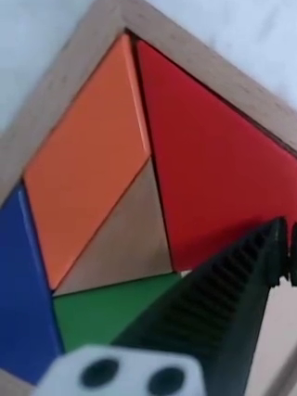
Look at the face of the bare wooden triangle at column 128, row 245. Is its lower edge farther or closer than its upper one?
Farther.

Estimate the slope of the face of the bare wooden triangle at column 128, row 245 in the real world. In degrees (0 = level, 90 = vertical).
1°.

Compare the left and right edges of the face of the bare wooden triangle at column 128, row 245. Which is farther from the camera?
Left.

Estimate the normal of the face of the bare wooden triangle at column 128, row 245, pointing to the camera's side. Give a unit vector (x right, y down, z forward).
x=-0.18, y=0.14, z=-0.97

